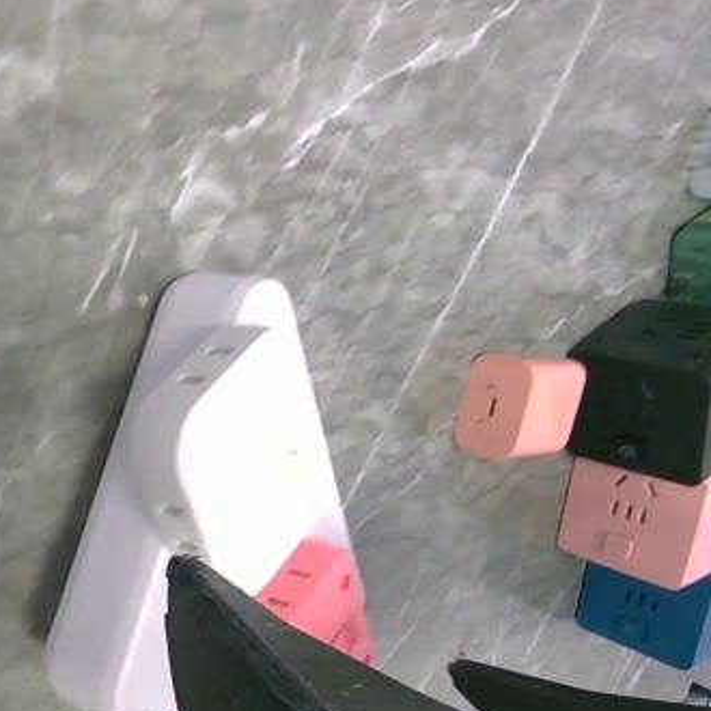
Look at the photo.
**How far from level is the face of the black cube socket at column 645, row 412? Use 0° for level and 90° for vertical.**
90 degrees

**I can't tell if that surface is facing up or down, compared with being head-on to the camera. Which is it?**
Down

